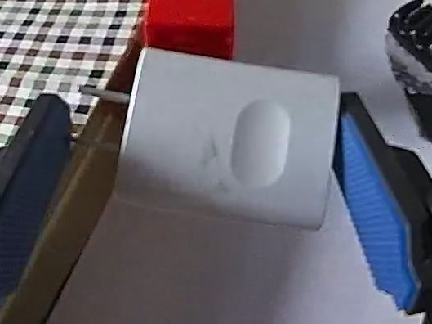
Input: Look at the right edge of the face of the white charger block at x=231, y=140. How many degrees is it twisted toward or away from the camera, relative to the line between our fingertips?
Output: Toward the camera by 1 degree
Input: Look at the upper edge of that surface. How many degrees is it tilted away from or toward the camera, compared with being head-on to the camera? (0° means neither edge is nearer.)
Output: Away from the camera by 4 degrees
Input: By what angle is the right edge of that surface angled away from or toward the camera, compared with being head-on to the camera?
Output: Away from the camera by 4 degrees
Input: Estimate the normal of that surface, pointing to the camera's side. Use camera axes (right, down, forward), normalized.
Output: [0.03, -0.03, -1.00]
